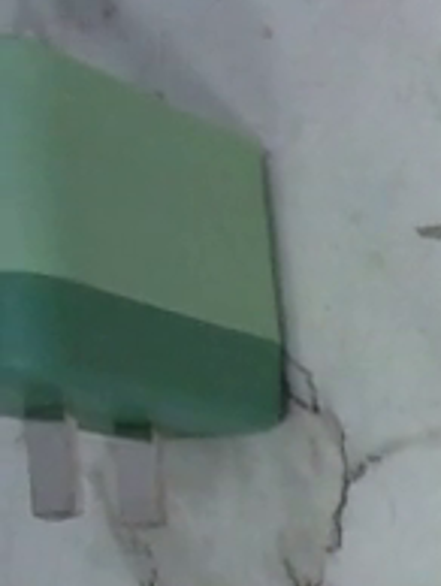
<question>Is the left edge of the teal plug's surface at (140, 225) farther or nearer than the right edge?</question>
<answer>nearer</answer>
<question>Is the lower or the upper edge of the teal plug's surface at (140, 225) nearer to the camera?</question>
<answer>lower</answer>
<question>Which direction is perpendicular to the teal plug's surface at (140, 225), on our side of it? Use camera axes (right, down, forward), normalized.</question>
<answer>(0.74, -0.22, -0.64)</answer>
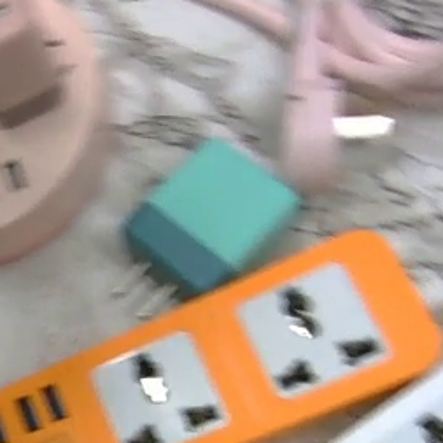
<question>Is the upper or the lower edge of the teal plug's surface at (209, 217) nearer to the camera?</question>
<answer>lower</answer>
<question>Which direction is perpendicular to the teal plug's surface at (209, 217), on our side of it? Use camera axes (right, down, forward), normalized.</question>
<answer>(-0.02, -0.41, -0.91)</answer>
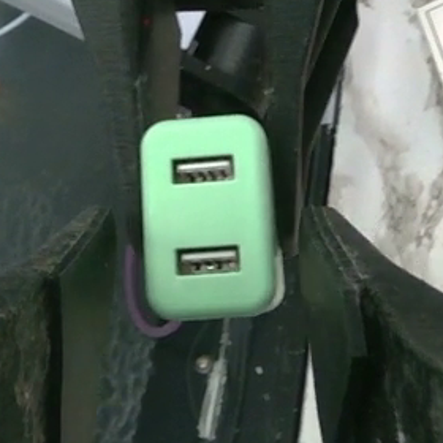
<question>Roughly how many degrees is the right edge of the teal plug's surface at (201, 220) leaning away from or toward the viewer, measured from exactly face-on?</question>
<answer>toward by 6°</answer>
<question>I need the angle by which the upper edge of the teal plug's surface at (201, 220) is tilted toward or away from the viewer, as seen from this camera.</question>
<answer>away by 6°</answer>
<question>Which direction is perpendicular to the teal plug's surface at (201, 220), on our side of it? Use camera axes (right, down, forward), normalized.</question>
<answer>(-0.08, -0.10, -0.99)</answer>
